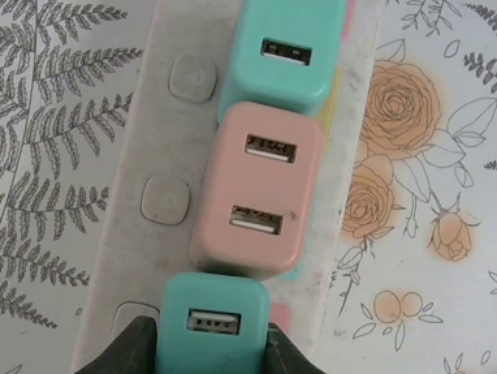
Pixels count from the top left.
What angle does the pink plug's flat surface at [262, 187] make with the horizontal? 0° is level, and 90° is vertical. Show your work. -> Normal (right, down, forward): x=0.13, y=-0.24, z=-0.96
Up: x=0.16, y=-0.20, z=-0.97
Result: 3 degrees
